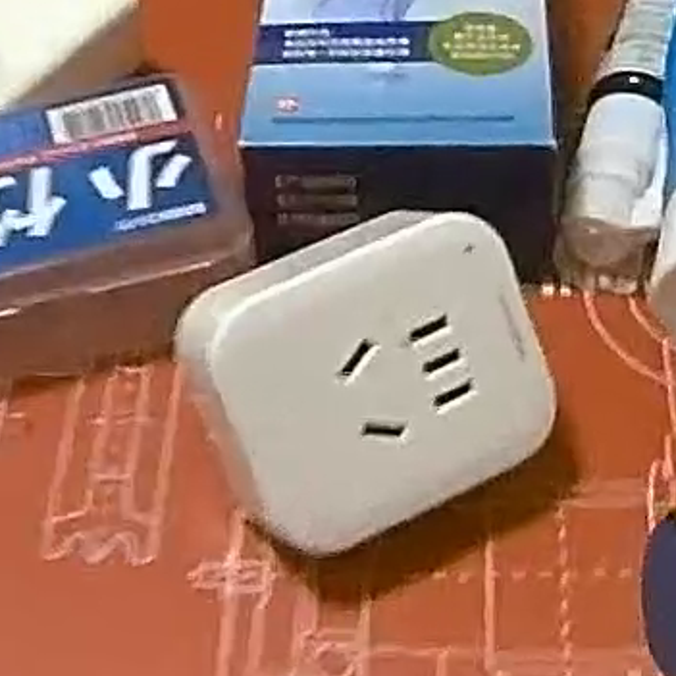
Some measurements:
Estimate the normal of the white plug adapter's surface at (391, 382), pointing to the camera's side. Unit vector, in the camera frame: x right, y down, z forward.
[0.30, 0.07, -0.95]

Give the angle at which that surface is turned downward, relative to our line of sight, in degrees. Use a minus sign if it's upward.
6

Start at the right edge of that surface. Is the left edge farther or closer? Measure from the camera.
closer

